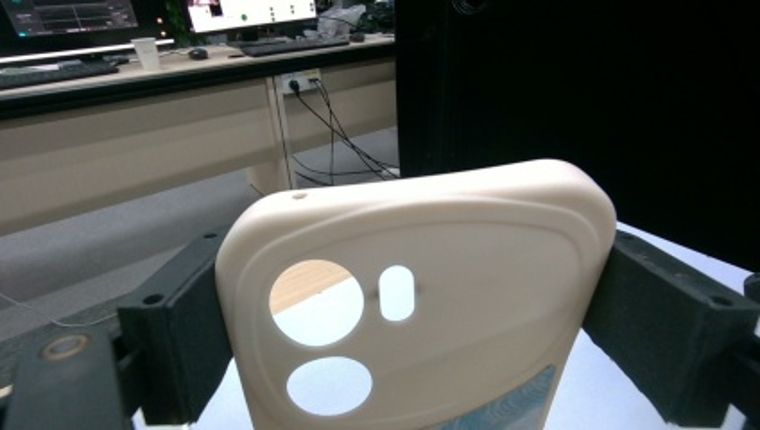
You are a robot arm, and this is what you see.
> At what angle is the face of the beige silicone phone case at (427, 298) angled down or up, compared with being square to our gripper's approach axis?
4 degrees down
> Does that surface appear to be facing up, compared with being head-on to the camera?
no
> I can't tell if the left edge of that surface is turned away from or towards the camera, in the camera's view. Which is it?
towards the camera
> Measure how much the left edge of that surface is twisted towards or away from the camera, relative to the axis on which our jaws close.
7 degrees towards the camera
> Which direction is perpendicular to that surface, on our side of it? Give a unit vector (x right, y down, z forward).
[0.12, 0.37, -0.92]
